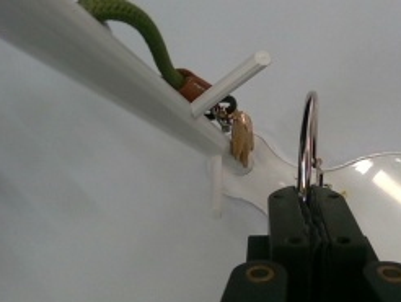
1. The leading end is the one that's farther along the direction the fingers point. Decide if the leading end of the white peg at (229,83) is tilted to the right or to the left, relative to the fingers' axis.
to the left
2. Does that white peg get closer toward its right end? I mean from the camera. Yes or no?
yes
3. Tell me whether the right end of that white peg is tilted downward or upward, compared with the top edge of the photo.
upward
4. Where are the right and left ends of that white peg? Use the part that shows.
(269,54) and (191,111)
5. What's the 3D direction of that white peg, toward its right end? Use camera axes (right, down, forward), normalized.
[0.53, -0.31, -0.79]
